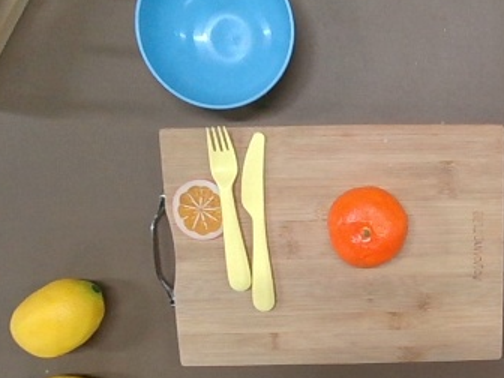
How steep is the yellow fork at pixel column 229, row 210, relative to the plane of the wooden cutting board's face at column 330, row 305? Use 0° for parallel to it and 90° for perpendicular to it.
0°
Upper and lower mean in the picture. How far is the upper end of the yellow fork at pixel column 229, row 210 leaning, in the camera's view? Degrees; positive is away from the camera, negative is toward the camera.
-5
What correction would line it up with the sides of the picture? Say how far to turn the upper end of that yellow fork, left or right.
turn it right by 8°
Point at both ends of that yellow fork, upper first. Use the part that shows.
column 218, row 127 and column 240, row 290
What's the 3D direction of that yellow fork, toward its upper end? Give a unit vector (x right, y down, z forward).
x=-0.11, y=-0.99, z=-0.05
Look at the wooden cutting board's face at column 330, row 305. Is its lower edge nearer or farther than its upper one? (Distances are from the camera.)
farther
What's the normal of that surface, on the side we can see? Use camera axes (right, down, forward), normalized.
x=-0.24, y=0.07, z=-0.97
